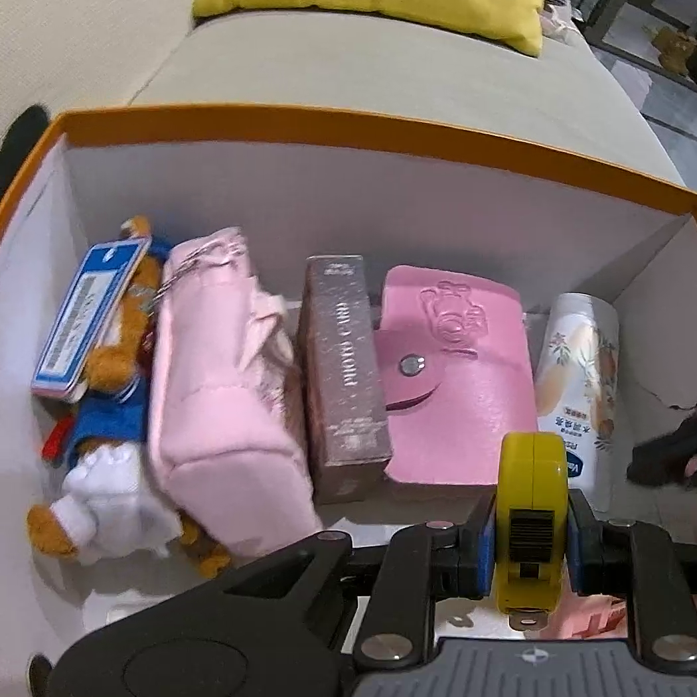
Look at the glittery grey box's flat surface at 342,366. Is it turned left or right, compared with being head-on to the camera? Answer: right
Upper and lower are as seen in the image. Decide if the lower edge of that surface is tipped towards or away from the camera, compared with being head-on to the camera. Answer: towards the camera
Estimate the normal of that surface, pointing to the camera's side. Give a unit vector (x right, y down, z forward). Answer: [0.14, -0.51, -0.85]
